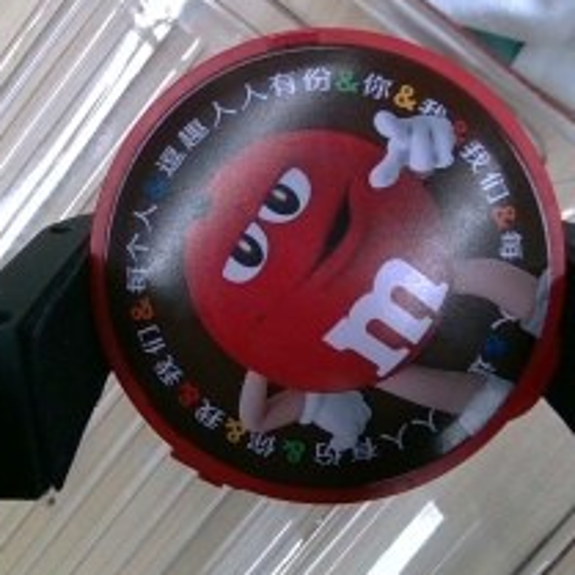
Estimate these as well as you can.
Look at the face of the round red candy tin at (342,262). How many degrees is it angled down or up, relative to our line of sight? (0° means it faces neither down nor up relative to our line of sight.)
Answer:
Down by 4°.
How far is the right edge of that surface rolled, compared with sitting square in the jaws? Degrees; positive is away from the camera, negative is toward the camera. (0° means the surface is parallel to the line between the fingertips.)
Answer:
-3
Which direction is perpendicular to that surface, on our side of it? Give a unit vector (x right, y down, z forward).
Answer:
(-0.03, 0.11, -0.99)
